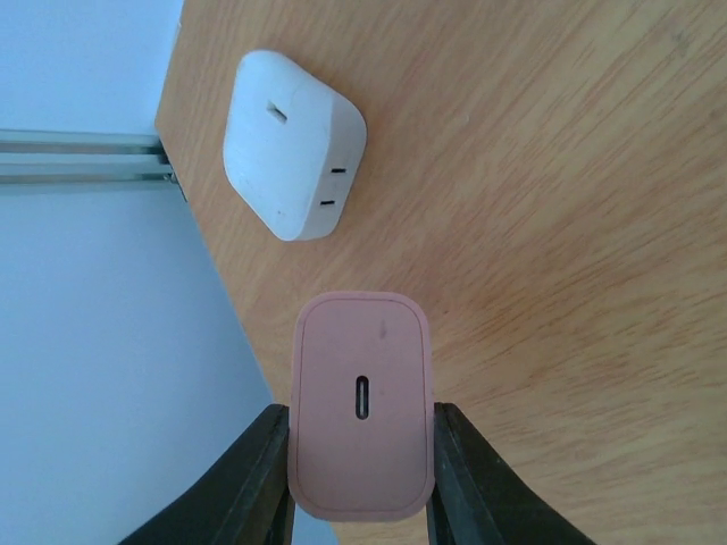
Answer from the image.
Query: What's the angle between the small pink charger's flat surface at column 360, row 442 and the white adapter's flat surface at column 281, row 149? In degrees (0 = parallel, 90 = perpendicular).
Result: 55°.
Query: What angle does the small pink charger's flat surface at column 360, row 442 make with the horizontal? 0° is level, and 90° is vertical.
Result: 57°.
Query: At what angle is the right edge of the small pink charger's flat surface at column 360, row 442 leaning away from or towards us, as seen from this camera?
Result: 1° away from us.
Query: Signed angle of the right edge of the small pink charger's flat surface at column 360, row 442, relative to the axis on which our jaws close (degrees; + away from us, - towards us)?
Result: 1
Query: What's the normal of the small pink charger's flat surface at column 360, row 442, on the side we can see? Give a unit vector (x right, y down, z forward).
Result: (0.02, -0.37, -0.93)
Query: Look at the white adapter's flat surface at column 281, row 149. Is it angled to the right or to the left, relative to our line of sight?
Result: To the left.
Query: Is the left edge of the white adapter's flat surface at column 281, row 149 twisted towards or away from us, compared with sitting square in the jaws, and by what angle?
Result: 44° away from us.
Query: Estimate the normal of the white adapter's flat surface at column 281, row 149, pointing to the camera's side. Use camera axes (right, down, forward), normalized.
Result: (-0.71, 0.15, -0.69)
